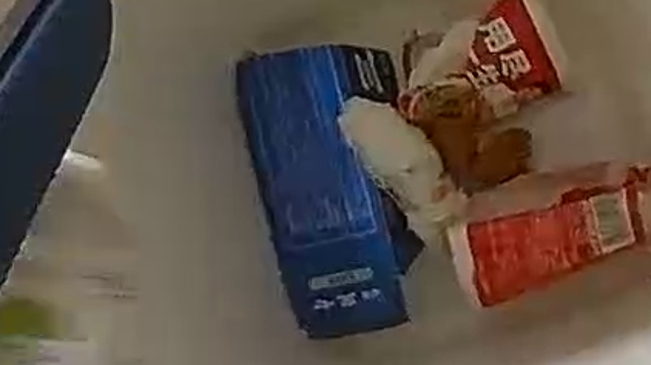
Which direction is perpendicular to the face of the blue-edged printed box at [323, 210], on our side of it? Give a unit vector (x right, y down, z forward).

[-0.34, -0.08, -0.93]

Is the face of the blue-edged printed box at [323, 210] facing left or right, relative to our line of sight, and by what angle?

Left by 20°.

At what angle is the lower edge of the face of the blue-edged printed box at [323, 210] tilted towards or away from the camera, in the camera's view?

Towards the camera by 3°.

